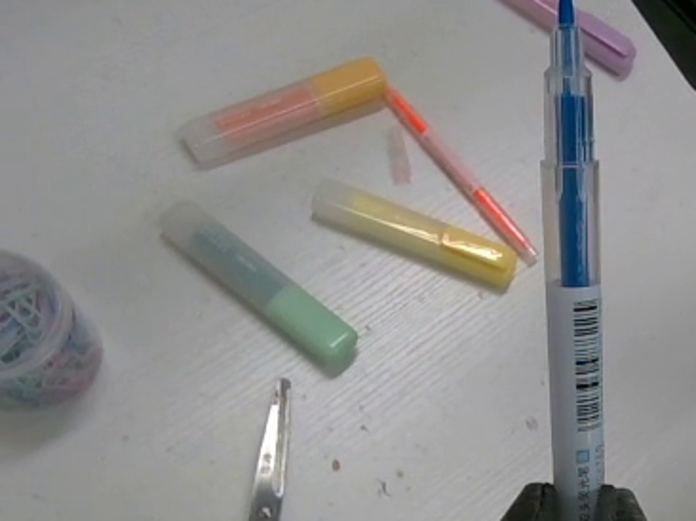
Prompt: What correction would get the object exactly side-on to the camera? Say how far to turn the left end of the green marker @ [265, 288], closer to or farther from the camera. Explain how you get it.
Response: Ends: left [168, 209]; right [352, 359]
Axis, right to left (right, down, forward): [-0.73, -0.60, 0.33]
Result: Turn it closer to the camera by 22°.

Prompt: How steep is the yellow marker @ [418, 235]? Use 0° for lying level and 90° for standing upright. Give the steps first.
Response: Ends: right [514, 271]; left [314, 196]
Axis, left to right (right, down, forward): [0.91, 0.32, -0.25]
Up: [0.00, -0.46, -0.89]
Result: 4°.

